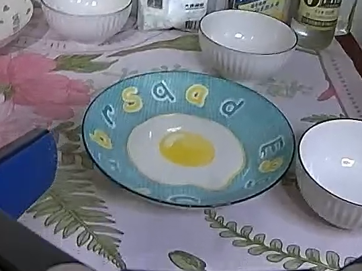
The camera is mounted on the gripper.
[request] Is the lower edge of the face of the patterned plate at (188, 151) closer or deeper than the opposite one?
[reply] closer
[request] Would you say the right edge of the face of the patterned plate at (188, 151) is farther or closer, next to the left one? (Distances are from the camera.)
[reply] farther
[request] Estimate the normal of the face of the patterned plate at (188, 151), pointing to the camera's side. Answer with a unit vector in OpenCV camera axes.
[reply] [0.11, -0.75, -0.65]
